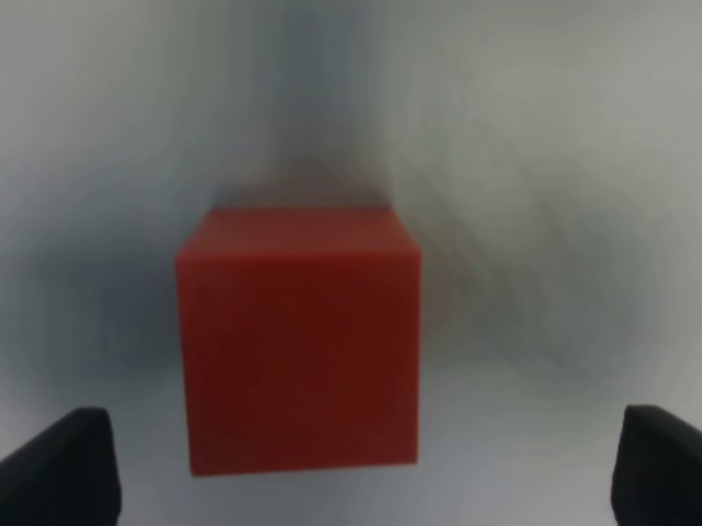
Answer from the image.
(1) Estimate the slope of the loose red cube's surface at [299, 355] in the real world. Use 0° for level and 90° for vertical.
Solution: 2°
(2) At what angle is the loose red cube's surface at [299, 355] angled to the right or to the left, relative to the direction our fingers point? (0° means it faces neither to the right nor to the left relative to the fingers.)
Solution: 6° right
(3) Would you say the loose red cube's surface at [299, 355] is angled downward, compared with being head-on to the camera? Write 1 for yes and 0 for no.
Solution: 1
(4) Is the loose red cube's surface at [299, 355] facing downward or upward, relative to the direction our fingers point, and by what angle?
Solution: 11° up
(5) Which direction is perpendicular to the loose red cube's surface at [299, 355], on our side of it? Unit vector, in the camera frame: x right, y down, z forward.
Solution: x=0.10, y=0.21, z=-0.97
